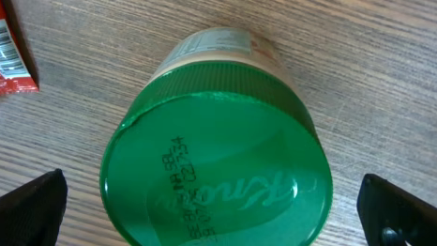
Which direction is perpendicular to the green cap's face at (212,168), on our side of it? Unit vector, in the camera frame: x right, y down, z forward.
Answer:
(-0.03, 0.42, -0.91)
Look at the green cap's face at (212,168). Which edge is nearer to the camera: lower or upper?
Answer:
the upper edge
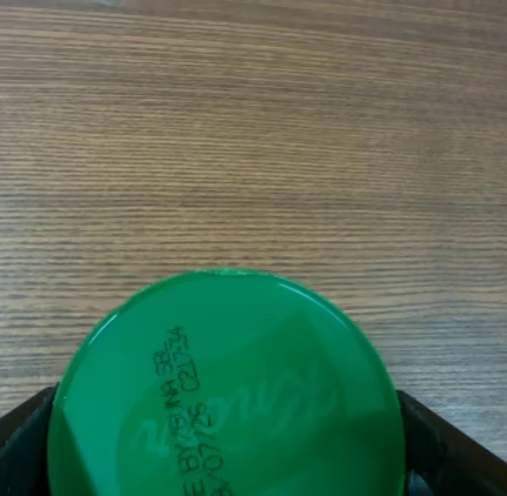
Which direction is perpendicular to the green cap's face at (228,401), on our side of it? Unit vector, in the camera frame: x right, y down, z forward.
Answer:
(0.13, -0.26, -0.96)
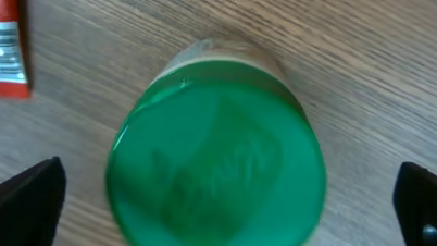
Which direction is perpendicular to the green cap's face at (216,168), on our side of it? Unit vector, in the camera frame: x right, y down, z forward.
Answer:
(-0.04, 0.35, -0.94)
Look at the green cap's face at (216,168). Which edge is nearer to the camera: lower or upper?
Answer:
the upper edge
